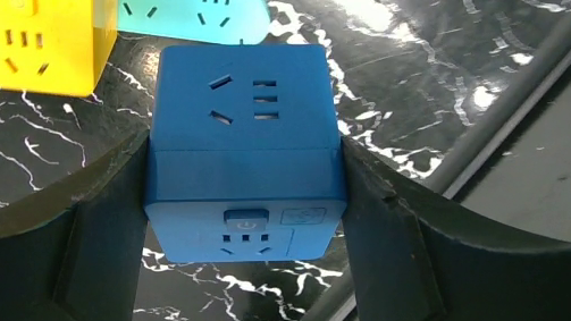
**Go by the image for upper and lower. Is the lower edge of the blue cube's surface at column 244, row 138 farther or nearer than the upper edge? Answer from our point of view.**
nearer

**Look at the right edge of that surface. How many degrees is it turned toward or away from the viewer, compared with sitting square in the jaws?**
1° away

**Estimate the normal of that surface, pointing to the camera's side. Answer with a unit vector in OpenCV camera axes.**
[0.09, -0.47, -0.88]

